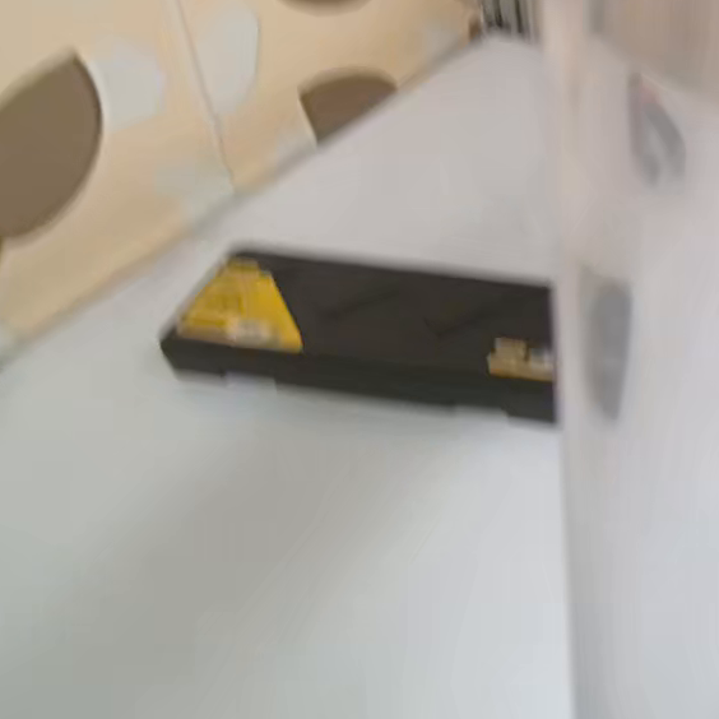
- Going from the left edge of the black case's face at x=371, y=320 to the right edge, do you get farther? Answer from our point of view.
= No.
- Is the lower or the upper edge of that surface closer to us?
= Lower.
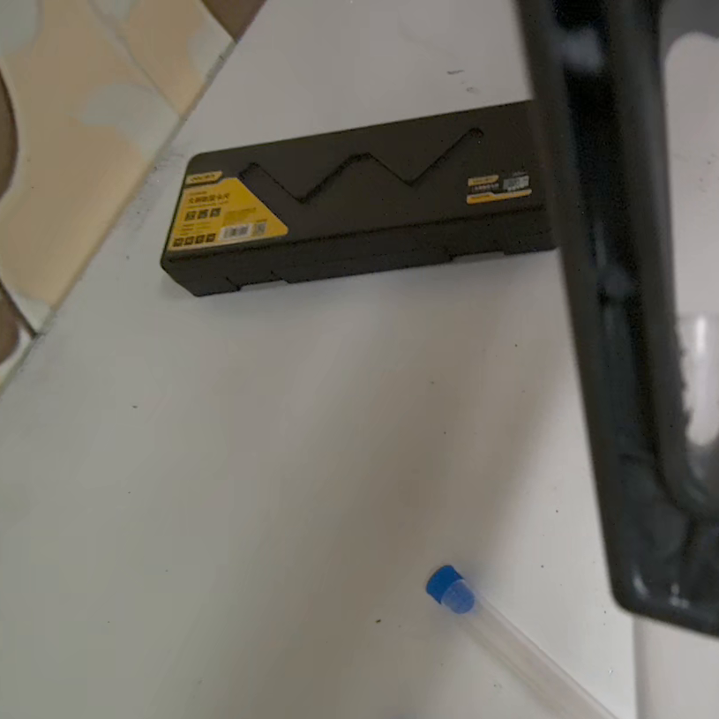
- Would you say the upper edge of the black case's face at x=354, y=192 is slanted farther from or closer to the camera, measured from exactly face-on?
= Farther.
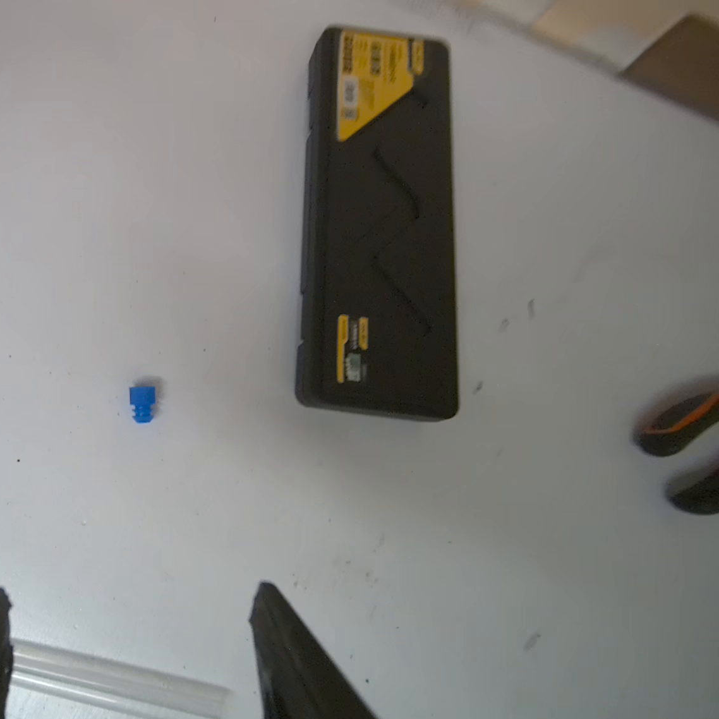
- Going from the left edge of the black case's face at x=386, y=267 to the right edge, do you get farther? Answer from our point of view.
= Yes.
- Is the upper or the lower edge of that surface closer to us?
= Lower.
